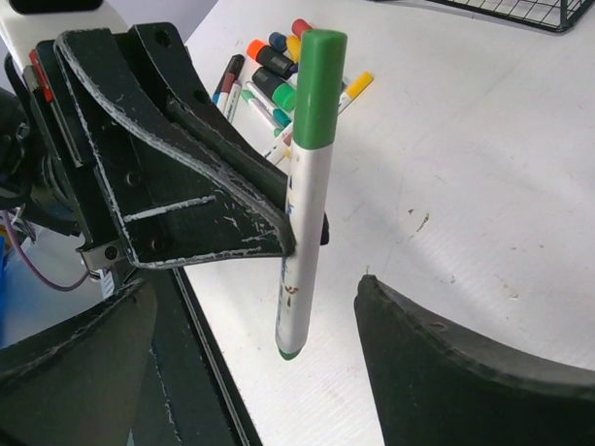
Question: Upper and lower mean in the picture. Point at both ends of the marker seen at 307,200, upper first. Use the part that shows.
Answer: 327,30 and 288,359

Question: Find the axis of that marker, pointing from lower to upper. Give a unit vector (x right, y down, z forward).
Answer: [0.09, -0.85, -0.52]

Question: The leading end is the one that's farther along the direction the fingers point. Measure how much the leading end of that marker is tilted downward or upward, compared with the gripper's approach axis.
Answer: Upward by 73°.

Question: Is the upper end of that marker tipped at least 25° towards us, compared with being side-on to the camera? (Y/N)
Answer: Y

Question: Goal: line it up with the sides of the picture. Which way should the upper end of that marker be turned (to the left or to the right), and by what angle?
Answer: Turn it to the left by 7°.

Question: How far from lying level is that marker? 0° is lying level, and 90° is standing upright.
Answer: 41°.

